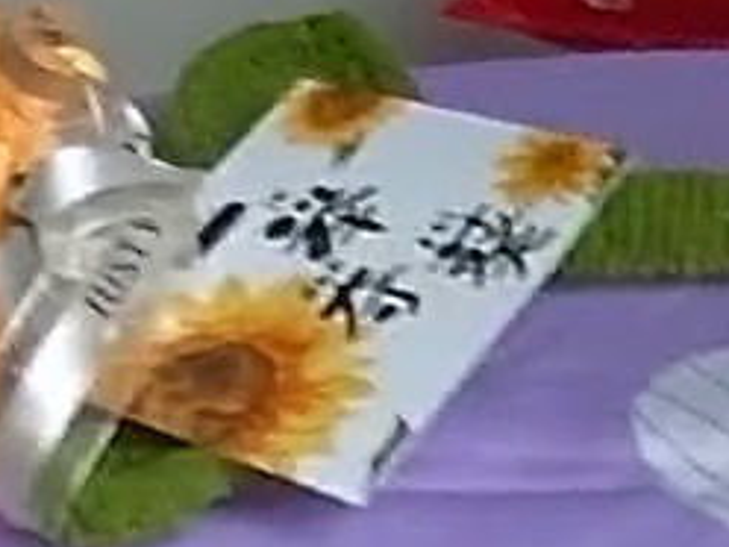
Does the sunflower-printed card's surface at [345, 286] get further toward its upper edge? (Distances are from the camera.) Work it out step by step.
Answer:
Normal (right, down, forward): (-0.19, -0.73, -0.66)
Result: yes
